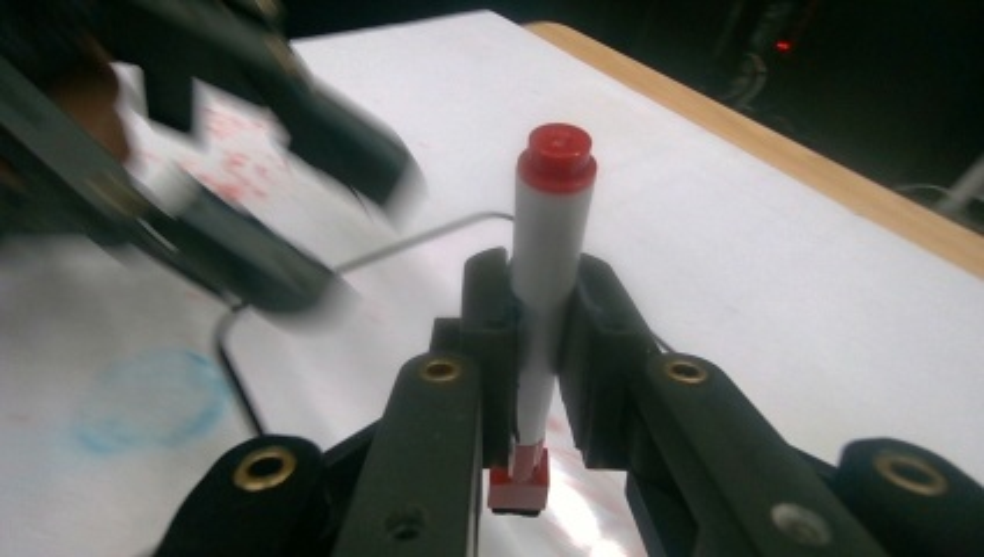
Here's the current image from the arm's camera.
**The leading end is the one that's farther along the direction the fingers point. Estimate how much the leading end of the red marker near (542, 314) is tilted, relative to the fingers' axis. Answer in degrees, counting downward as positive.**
69

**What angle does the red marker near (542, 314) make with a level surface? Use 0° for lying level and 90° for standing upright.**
81°

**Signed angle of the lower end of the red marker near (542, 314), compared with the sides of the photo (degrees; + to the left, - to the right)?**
5

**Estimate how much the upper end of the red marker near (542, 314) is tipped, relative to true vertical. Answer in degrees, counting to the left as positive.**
8

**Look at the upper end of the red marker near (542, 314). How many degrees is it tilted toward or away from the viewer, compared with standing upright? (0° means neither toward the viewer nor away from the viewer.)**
away by 5°

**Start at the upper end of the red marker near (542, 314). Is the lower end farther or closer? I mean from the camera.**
farther

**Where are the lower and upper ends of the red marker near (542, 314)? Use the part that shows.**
(525, 512) and (557, 123)

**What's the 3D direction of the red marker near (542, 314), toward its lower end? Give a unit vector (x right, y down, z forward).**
x=0.00, y=0.79, z=0.61

